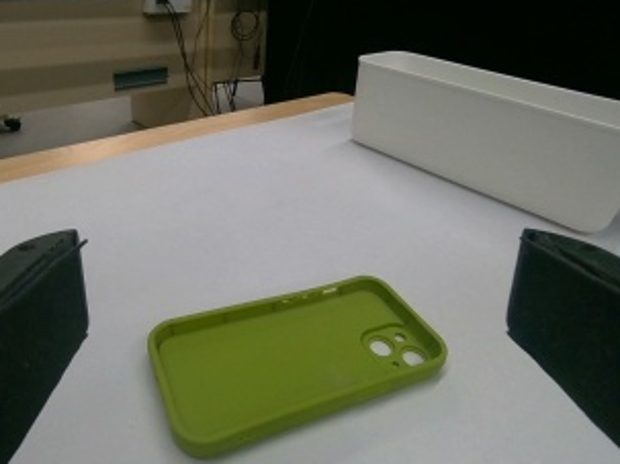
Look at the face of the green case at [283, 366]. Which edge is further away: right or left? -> Right.
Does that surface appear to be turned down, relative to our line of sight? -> No.
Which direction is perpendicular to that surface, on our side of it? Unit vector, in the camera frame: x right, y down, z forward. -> (0.15, -0.82, -0.55)
